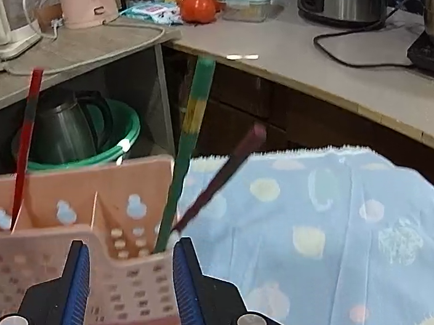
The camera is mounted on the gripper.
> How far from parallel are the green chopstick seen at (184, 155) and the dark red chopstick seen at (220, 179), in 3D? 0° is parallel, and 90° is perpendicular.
15°
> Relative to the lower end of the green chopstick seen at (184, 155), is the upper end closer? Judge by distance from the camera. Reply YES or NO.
YES
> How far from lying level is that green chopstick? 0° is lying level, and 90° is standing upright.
73°
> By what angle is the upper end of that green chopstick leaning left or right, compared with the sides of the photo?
14° right
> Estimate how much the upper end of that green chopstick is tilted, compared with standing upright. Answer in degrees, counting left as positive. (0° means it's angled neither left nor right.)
-16
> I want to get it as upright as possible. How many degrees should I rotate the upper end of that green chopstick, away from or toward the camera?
turn it 5° away from the camera
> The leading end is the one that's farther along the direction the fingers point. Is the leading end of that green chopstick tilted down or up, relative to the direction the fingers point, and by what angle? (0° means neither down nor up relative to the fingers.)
63° down
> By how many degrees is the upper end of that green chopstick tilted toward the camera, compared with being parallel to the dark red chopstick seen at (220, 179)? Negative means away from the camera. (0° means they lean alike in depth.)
-4
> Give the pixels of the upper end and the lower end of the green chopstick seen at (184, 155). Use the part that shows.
(207, 57) and (158, 253)
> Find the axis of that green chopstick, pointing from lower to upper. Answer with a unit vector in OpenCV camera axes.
x=0.25, y=-0.73, z=-0.64
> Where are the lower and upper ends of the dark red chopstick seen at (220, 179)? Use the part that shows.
(175, 231) and (264, 126)
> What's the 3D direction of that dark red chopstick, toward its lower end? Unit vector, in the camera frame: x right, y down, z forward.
x=-0.46, y=0.58, z=0.67
